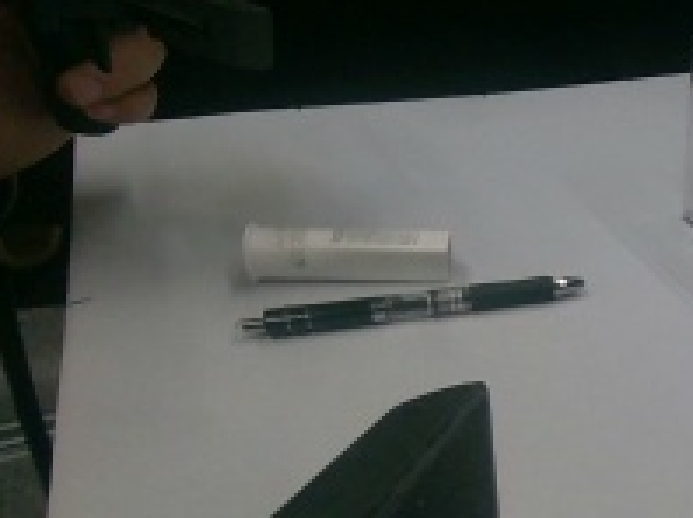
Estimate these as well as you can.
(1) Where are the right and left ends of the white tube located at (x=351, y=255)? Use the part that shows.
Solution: (x=449, y=258) and (x=243, y=251)
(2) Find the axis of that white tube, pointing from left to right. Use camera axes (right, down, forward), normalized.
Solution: [0.98, 0.00, -0.20]
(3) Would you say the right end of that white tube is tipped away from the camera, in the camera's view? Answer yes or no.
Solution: No
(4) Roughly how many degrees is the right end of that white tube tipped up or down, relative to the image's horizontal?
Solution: Down by 2°
